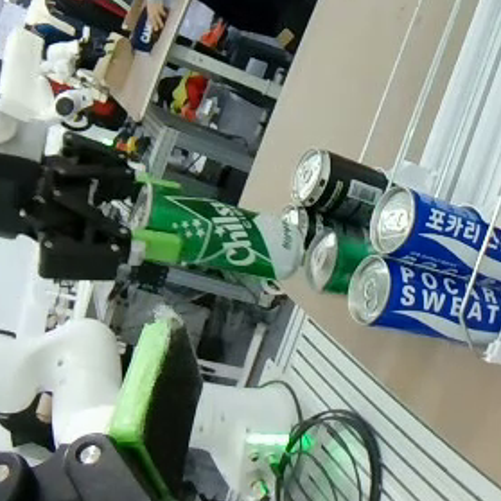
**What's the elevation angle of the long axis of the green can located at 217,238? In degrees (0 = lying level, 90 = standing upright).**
80°

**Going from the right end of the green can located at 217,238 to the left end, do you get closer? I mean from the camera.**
yes

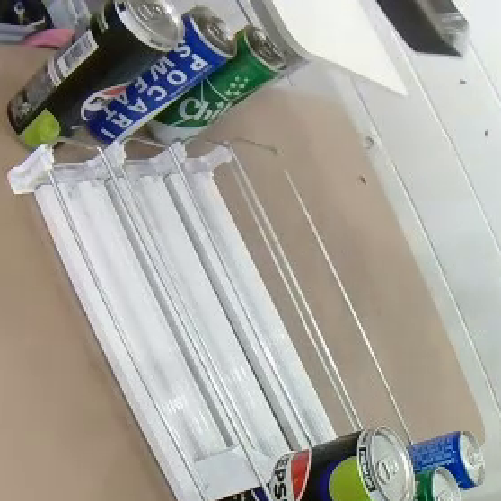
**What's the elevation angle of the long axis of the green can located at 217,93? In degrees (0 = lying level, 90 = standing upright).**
86°

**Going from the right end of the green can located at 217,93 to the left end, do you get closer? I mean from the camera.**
no

